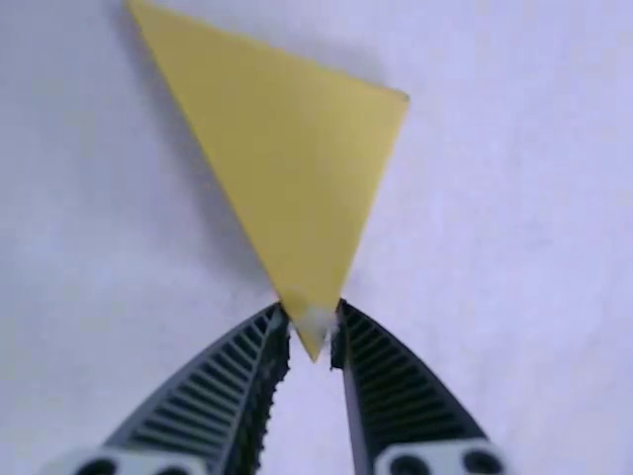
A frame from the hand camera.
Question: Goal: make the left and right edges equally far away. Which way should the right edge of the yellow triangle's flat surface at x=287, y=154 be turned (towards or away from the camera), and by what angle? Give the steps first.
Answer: Normal (right, down, forward): x=0.10, y=0.19, z=-0.98
Result: turn it 2 deg towards the camera

